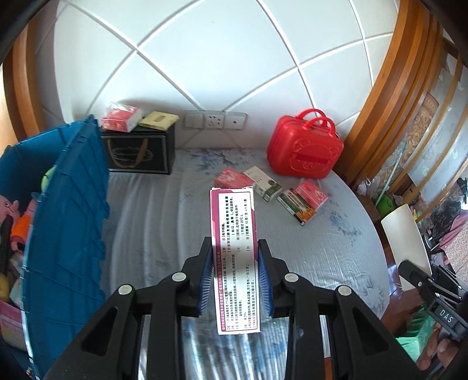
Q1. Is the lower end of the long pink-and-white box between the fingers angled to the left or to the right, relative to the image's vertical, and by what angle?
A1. 3° to the right

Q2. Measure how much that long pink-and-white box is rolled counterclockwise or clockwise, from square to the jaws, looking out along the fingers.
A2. 4° counterclockwise

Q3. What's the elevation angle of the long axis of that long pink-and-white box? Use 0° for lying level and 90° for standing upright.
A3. 23°

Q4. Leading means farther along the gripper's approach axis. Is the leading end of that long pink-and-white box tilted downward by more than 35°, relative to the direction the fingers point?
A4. no

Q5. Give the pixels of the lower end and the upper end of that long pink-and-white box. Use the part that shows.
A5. column 240, row 334 and column 231, row 186

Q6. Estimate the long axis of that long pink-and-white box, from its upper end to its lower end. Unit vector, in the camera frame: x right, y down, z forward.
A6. x=0.06, y=0.95, z=-0.30

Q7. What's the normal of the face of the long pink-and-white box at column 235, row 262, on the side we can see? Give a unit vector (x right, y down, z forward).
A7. x=-0.02, y=-0.30, z=-0.95

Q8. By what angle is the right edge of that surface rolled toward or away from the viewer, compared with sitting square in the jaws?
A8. 2° toward the viewer

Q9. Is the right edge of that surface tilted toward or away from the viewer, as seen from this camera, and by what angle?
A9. 0°

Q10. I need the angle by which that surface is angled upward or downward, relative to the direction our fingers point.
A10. 30° upward

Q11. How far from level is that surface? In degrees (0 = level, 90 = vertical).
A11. 27°

